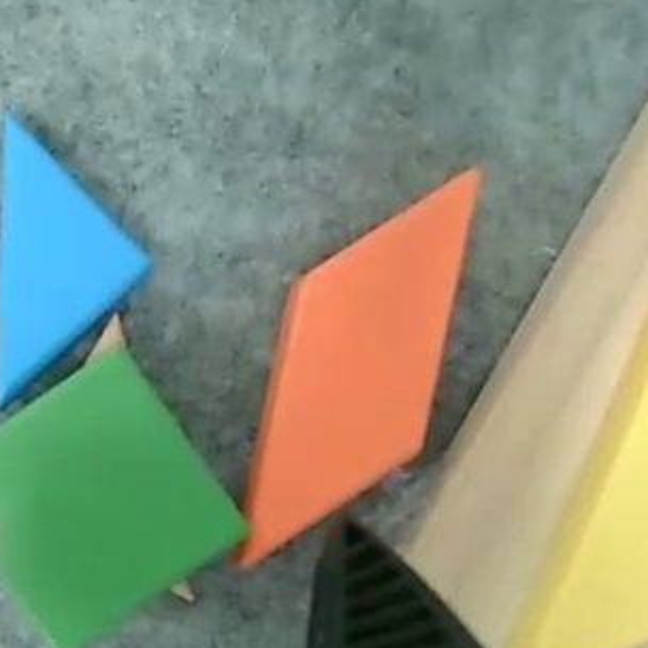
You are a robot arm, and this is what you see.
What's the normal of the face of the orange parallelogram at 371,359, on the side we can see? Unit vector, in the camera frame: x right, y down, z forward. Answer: [0.25, -0.07, -0.97]
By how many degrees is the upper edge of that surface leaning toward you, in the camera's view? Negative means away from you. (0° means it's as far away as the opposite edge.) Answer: -2
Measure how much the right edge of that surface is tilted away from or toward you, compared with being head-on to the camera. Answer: 17° away
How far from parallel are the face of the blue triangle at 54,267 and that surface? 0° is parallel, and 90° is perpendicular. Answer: 3°
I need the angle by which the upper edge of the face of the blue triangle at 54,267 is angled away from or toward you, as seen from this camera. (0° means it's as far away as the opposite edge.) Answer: 9° away
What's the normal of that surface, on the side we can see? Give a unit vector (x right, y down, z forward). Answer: [0.22, -0.10, -0.97]
